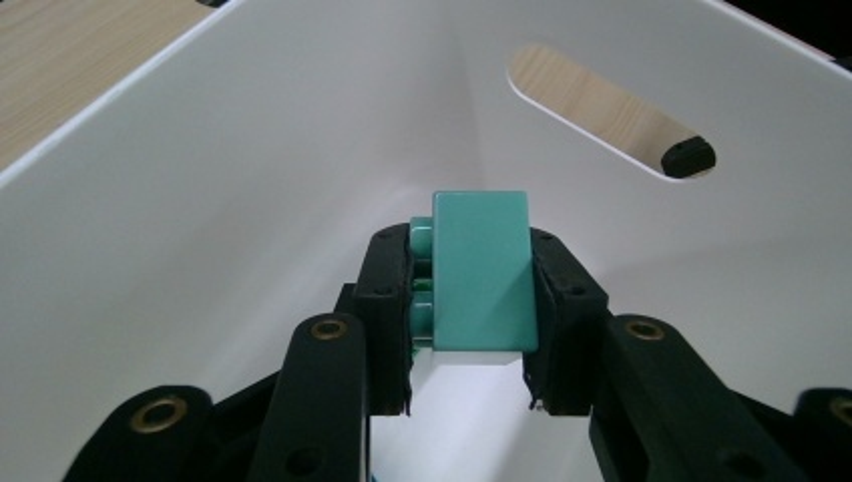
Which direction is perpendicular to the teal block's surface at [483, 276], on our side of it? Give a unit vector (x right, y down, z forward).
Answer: (-0.06, -0.35, -0.93)
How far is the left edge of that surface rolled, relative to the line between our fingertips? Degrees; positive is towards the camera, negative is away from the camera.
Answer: -4
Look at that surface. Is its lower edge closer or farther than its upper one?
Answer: Closer
